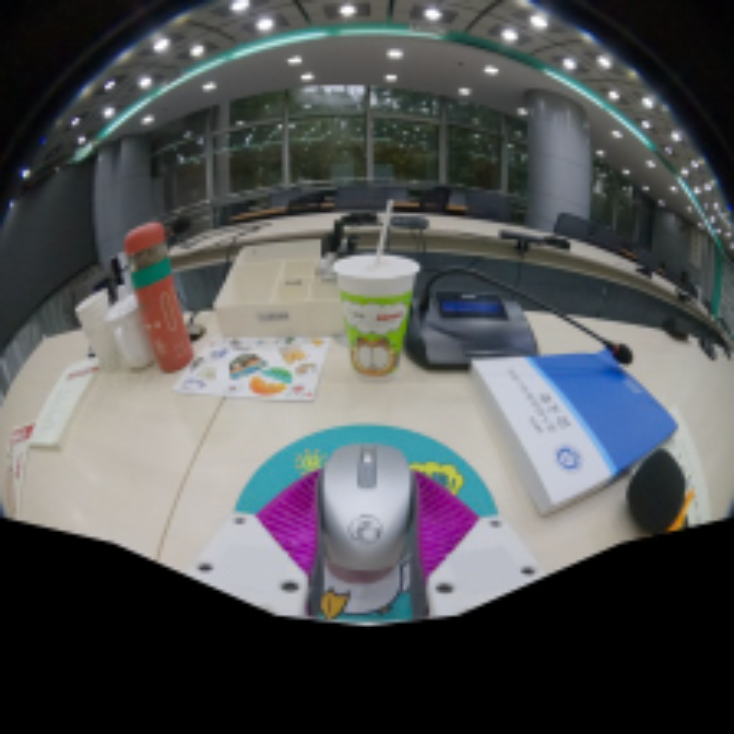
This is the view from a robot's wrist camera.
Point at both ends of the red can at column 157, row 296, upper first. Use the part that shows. column 144, row 224 and column 179, row 368
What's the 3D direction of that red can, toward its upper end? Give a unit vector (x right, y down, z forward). (-0.02, -0.84, -0.55)
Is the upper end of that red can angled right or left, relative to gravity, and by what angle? Right by 2°
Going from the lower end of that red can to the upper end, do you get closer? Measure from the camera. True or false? True
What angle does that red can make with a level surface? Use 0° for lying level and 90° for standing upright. 87°
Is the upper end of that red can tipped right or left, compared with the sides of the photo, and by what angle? Left by 14°
